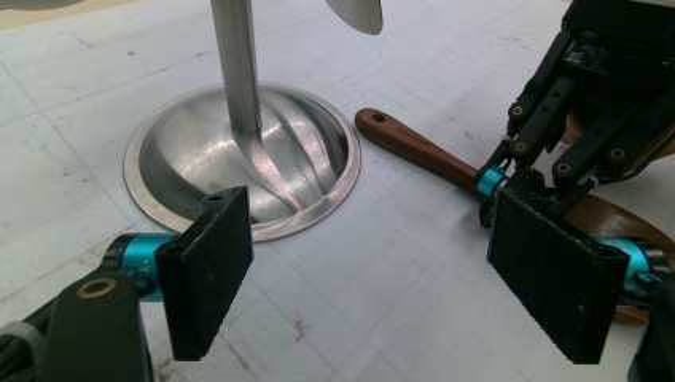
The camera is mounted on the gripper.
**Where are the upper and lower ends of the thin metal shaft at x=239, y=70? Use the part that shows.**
x=229, y=0 and x=247, y=132

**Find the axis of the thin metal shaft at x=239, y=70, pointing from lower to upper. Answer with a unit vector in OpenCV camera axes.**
x=0.08, y=-0.66, z=-0.74

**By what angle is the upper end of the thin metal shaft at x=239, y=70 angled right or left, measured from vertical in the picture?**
8 degrees left

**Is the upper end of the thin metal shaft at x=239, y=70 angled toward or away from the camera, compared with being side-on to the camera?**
toward the camera

